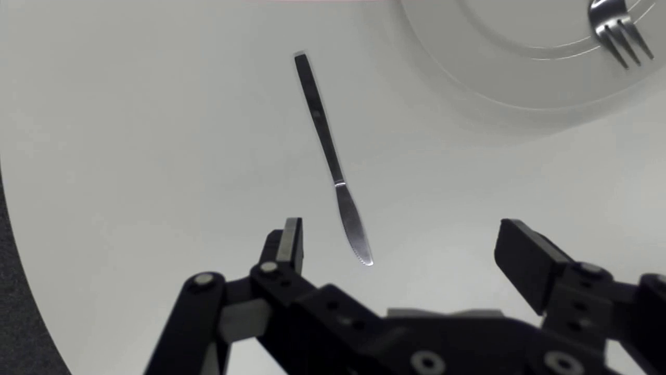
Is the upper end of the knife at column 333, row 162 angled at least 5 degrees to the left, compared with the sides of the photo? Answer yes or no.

Yes

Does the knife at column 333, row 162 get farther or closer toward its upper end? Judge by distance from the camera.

Closer

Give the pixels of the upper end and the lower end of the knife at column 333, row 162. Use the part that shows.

column 298, row 54 and column 366, row 266

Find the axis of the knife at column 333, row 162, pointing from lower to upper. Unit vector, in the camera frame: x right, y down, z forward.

(-0.30, -0.90, -0.32)

